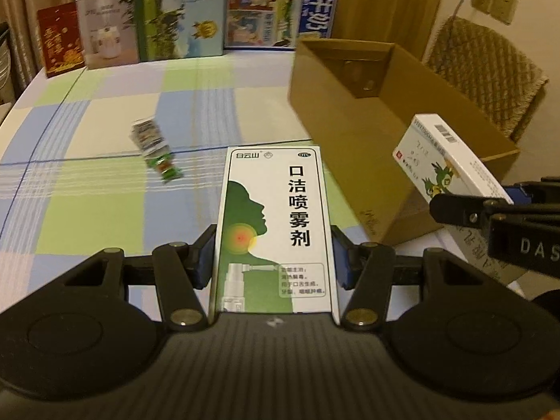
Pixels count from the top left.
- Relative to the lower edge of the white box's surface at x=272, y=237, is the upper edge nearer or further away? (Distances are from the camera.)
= Further away.
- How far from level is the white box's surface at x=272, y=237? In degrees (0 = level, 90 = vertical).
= 9°.
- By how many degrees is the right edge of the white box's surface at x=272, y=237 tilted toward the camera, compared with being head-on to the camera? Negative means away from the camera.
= 2
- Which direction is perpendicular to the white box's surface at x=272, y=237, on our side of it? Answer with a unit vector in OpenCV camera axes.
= [-0.01, -0.54, -0.84]
